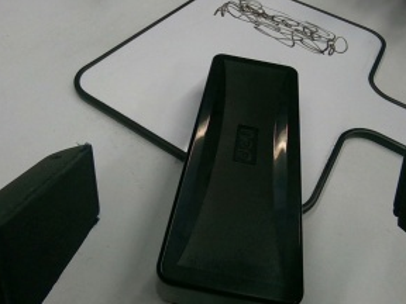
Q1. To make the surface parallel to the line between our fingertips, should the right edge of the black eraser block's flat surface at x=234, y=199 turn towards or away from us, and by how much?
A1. turn it 6° towards us

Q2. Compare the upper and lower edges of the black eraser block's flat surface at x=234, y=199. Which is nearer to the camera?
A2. lower

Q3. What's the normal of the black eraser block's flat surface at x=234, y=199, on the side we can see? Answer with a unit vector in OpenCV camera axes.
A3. [0.06, -0.53, -0.84]

